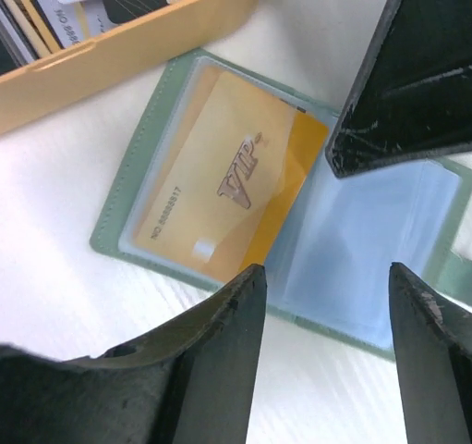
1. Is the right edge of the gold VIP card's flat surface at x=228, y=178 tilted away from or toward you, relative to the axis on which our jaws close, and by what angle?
6° away.
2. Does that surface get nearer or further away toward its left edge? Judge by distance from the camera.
Further away.
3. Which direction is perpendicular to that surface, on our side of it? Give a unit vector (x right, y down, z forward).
x=-0.14, y=-0.01, z=-0.99
